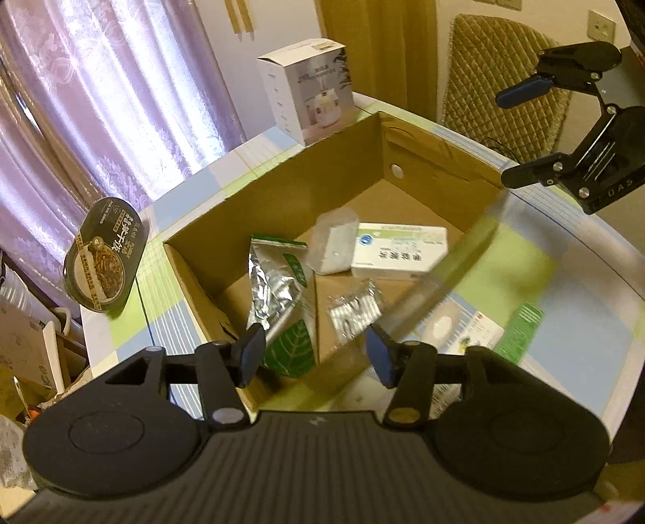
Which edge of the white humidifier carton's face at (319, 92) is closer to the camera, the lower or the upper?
The upper edge.

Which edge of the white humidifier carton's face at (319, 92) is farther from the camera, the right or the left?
The right edge.

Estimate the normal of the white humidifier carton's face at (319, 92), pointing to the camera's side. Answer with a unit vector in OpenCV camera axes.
(0.53, 0.64, -0.55)

